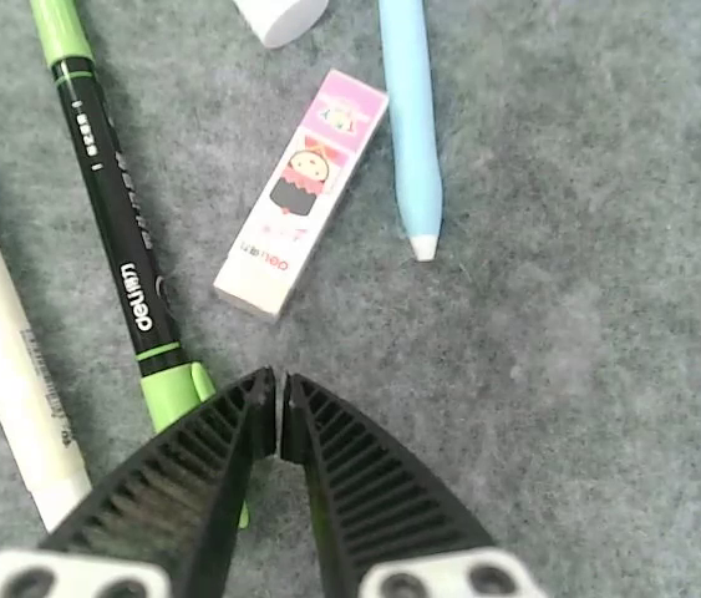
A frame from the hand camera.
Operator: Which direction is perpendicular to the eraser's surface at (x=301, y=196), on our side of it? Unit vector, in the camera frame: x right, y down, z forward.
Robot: x=0.15, y=-0.13, z=-0.98
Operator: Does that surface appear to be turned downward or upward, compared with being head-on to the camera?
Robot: upward
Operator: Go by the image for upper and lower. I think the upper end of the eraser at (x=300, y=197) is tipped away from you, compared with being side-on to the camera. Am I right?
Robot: yes
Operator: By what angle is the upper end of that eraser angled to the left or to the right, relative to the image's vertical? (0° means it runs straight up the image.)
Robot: 30° to the right
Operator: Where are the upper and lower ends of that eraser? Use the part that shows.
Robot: (x=366, y=81) and (x=238, y=305)
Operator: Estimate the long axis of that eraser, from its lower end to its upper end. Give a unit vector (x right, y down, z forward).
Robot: x=0.46, y=-0.87, z=0.19
